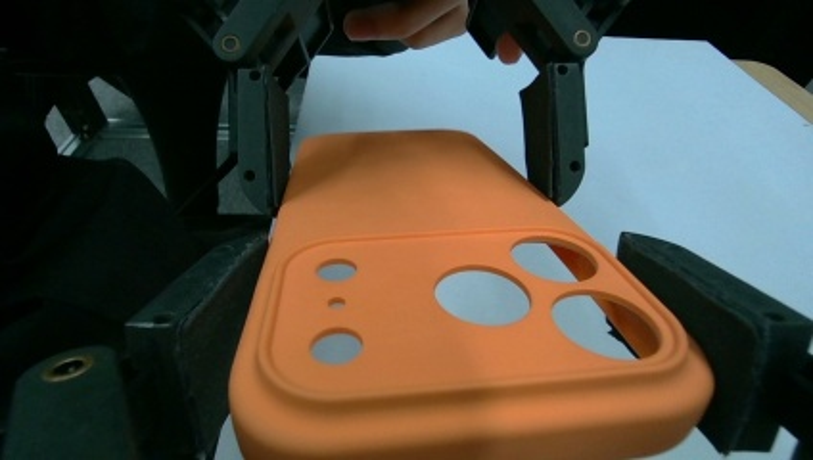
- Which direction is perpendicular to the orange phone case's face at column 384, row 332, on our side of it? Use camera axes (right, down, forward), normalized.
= (0.02, -0.85, -0.52)
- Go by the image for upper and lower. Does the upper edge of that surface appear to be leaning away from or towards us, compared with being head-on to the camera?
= away from us
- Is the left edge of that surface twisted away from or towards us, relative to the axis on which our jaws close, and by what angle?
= 1 degree towards us
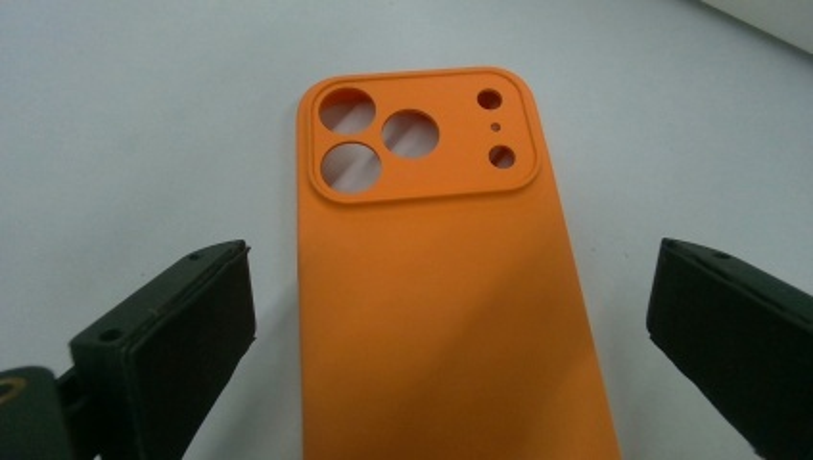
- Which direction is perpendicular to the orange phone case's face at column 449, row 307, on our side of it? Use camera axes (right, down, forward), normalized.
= (0.03, -0.31, -0.95)
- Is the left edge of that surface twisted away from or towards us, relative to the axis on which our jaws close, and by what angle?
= 2 degrees towards us
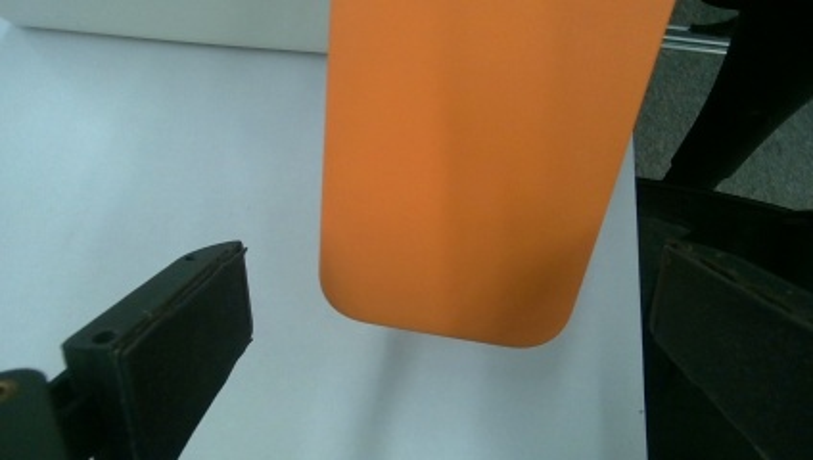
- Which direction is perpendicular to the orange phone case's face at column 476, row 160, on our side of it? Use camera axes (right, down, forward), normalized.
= (-0.09, 0.37, -0.93)
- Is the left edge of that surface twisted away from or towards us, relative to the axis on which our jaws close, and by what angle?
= 5 degrees away from us
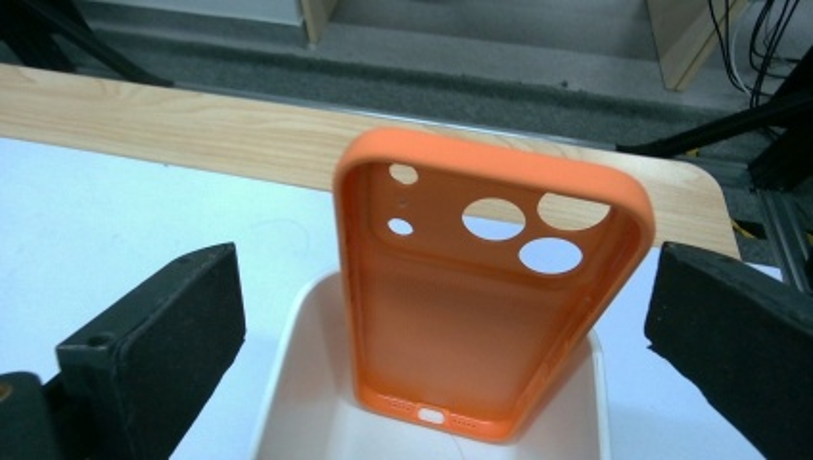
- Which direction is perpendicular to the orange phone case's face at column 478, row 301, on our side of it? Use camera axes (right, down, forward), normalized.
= (-0.23, 0.67, -0.71)
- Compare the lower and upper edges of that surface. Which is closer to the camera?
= the upper edge
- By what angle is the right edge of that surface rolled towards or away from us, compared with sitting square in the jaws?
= 13 degrees towards us
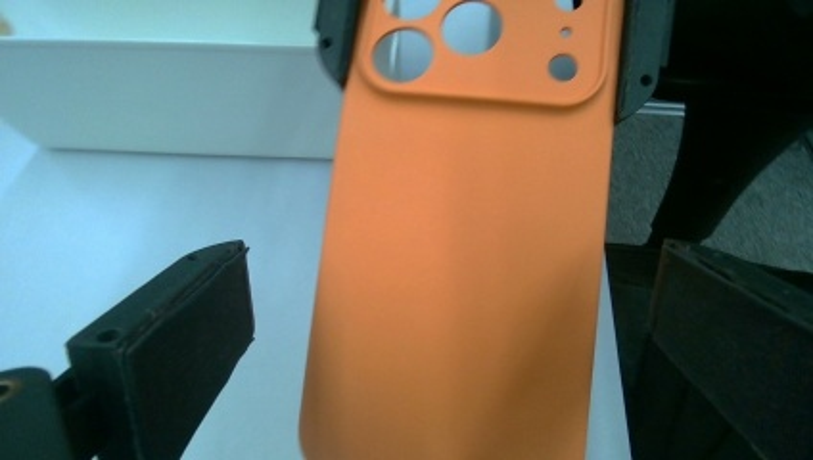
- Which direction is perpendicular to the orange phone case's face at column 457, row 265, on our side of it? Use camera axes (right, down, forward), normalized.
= (-0.06, -0.09, -0.99)
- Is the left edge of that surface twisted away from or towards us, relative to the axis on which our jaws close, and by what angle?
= 3 degrees away from us
